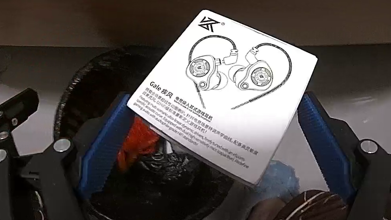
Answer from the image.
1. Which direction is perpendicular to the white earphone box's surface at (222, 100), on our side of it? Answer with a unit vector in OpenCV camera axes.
(-0.10, -0.33, -0.94)
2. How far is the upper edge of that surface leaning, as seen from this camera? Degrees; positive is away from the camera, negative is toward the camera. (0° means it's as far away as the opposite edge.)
21
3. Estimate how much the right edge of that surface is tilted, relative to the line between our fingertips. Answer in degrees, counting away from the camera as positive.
-2
